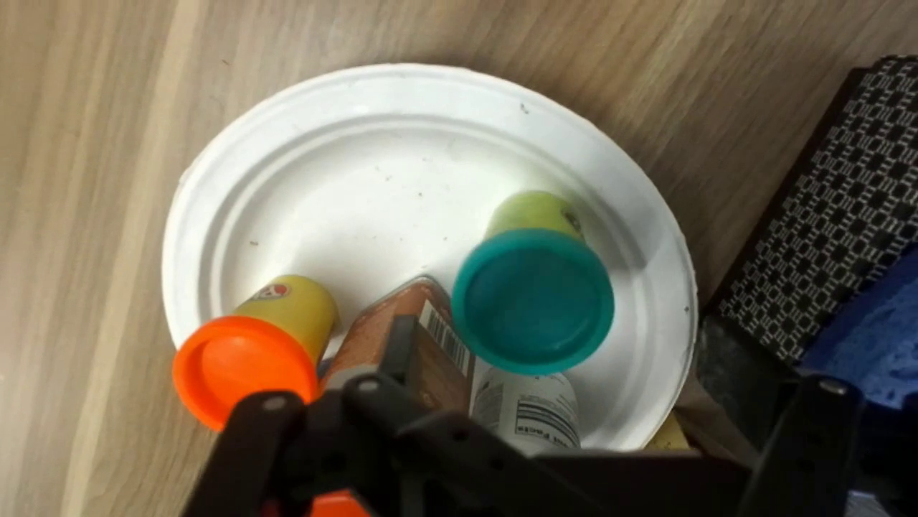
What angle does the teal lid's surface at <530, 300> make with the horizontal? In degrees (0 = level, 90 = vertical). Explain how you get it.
Normal (right, down, forward): [-0.14, 0.41, -0.90]
Up: [-0.10, 0.41, -0.91]
Result: 2°.

